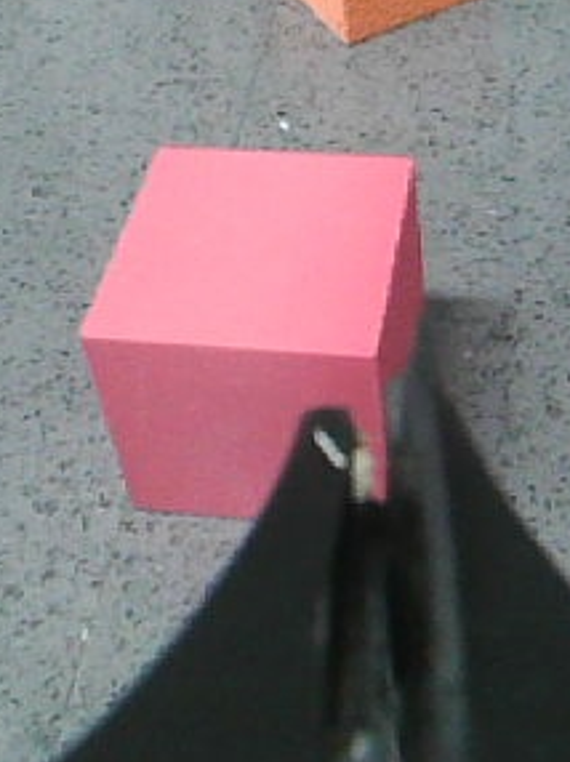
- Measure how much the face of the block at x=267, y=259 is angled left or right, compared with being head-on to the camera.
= 10 degrees left
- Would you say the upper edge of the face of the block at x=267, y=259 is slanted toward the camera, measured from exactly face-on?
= no
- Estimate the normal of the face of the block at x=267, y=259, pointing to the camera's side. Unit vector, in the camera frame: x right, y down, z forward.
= x=-0.11, y=-0.64, z=-0.76
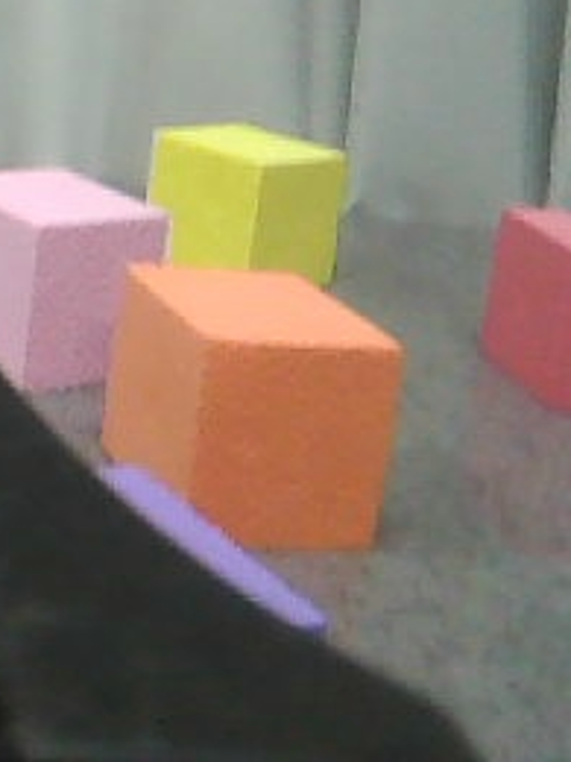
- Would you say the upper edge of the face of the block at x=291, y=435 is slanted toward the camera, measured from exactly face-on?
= yes
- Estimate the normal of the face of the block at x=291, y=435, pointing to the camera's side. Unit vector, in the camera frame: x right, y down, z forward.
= x=0.44, y=0.37, z=-0.82
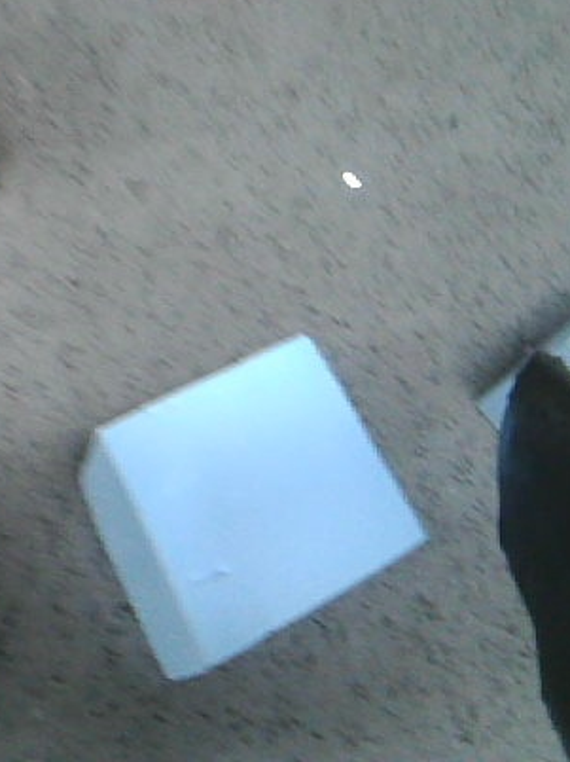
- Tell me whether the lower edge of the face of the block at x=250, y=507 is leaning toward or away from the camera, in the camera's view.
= toward
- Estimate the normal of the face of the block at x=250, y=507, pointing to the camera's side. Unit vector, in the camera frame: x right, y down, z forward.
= x=0.26, y=-0.35, z=-0.90
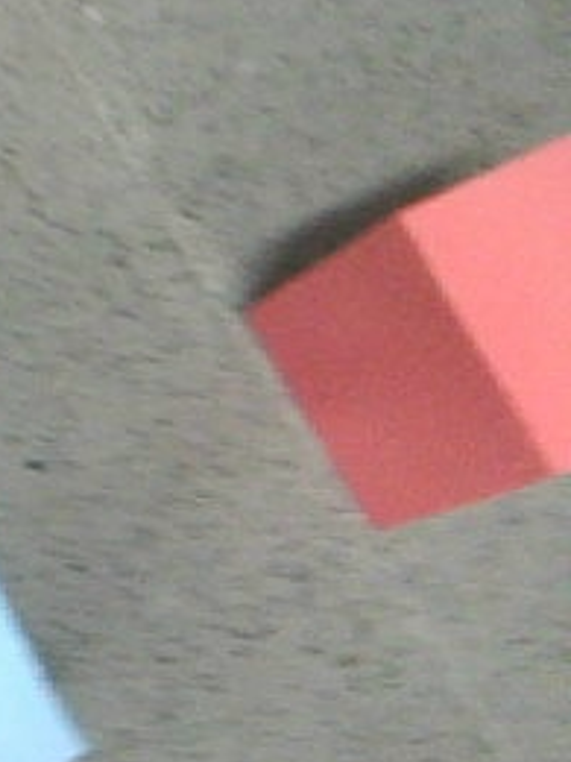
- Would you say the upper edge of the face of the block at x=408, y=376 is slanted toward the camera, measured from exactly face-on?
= yes
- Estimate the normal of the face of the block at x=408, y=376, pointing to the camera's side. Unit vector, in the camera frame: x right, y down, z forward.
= x=-0.74, y=0.39, z=-0.55
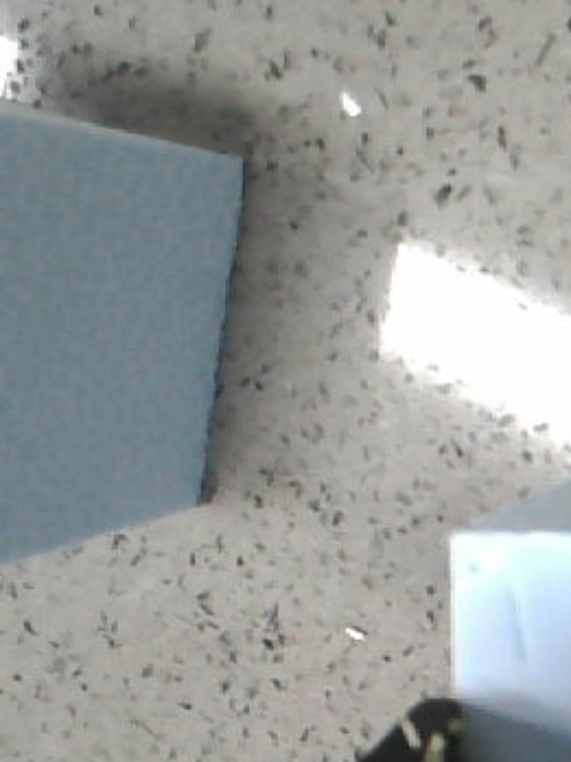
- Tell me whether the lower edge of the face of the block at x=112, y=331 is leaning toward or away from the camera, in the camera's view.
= away
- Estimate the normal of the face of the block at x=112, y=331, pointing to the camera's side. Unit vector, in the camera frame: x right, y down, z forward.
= x=0.83, y=0.23, z=-0.51
